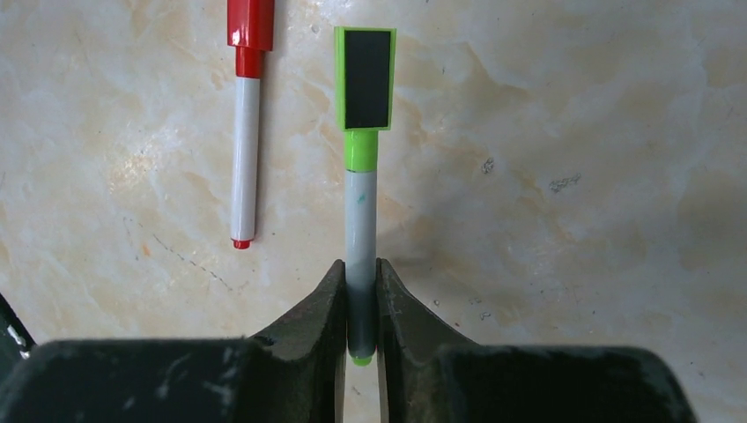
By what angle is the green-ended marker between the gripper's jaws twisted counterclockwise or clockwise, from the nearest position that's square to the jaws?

0°

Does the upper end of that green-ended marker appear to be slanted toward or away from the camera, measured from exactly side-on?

toward the camera

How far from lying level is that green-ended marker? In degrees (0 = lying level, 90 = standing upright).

10°

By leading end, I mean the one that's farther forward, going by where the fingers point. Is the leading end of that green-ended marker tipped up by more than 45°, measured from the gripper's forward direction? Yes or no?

yes

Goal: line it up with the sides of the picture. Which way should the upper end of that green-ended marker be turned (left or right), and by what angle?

0°

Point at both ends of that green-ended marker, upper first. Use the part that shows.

<362, 28> and <360, 365>

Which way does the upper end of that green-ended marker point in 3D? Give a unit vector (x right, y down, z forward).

(0.02, -0.90, -0.44)

